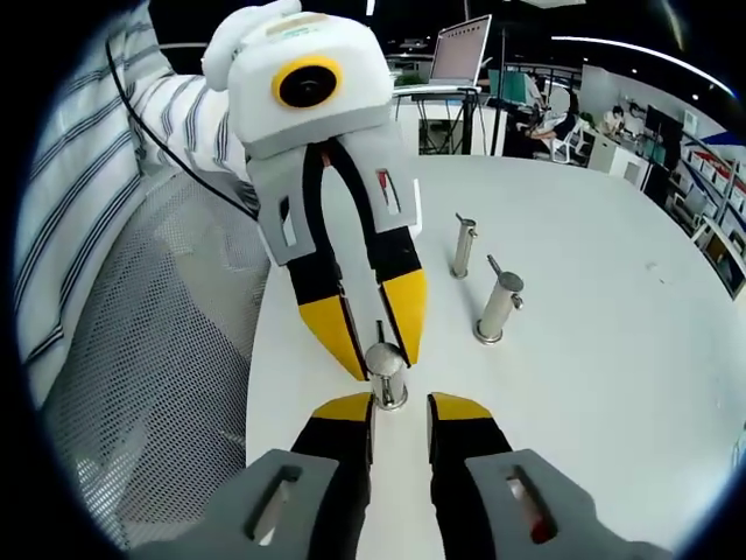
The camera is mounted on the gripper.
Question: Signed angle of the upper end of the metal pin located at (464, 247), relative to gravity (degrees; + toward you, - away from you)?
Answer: 0

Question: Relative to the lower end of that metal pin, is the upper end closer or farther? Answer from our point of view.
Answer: closer

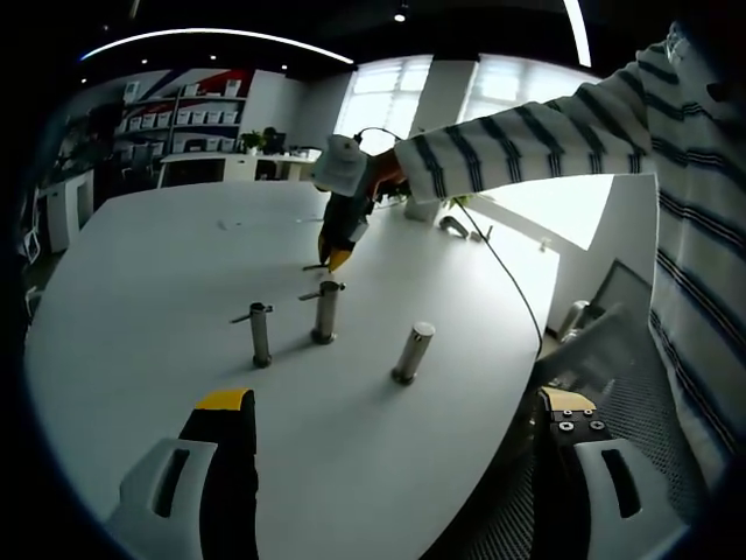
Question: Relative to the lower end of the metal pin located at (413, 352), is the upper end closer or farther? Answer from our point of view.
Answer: closer

